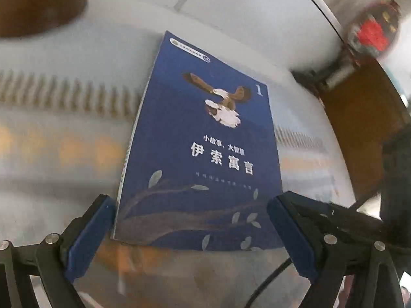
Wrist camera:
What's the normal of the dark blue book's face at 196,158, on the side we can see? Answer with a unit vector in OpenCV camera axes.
(0.54, -0.37, -0.76)

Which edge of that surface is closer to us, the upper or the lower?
Lower

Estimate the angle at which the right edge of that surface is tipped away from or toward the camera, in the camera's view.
33 degrees away

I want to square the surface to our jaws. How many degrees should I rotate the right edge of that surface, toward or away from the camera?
Turn it 28 degrees toward the camera

